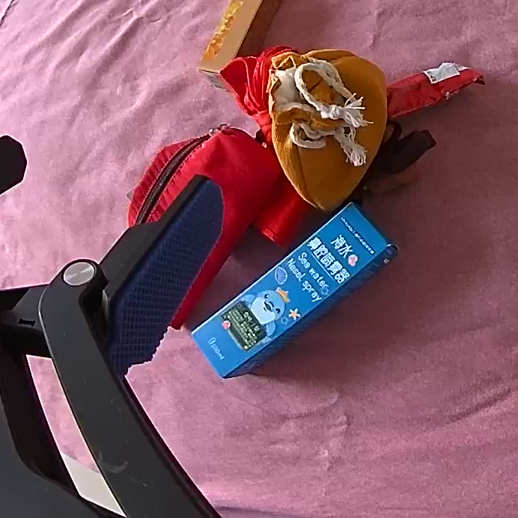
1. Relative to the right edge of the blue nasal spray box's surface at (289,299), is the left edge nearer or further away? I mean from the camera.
further away
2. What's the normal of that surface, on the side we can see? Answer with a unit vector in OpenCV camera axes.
x=-0.41, y=-0.13, z=-0.90
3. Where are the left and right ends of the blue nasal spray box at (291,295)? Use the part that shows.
(208,363) and (373,223)
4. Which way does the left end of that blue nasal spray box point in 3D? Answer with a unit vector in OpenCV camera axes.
x=-0.73, y=0.65, z=0.23
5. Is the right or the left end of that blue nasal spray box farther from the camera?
the left end
